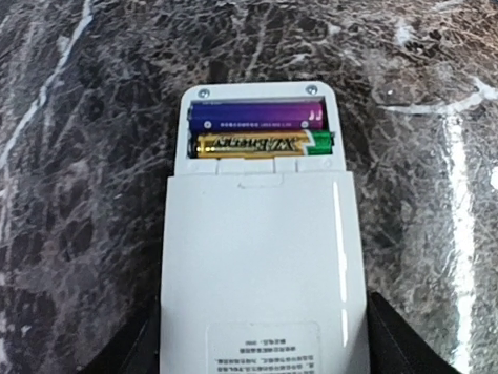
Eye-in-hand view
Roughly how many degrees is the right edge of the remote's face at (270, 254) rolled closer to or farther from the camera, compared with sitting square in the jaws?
0 deg
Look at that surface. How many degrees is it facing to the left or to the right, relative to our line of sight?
0 deg
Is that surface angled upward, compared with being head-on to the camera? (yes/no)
yes
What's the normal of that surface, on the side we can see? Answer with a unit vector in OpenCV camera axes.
x=-0.05, y=-0.39, z=-0.92
